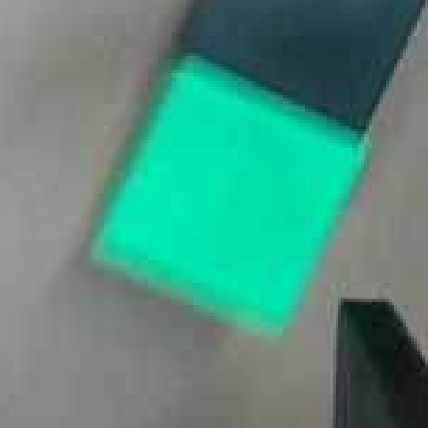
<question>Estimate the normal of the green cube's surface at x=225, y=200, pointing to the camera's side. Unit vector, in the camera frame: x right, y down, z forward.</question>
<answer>(0.02, 0.17, -0.98)</answer>
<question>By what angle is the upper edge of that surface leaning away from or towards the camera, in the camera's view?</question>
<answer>9° towards the camera</answer>
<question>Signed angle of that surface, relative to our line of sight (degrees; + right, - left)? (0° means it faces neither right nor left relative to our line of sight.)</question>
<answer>2</answer>
